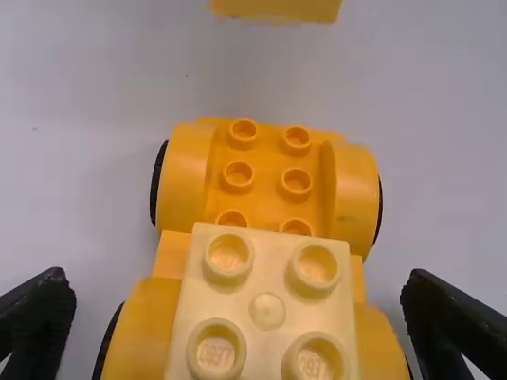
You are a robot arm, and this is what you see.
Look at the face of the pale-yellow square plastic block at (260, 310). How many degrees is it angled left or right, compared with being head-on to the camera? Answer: Right by 8°.
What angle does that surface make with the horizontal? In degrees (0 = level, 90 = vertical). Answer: 3°.
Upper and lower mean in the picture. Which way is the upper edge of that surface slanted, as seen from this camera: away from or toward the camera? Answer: Away from the camera.
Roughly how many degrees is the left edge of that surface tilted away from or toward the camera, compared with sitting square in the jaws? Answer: Toward the camera by 4°.
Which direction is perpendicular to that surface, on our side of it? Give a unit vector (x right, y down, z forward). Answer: (0.11, -0.58, -0.81)
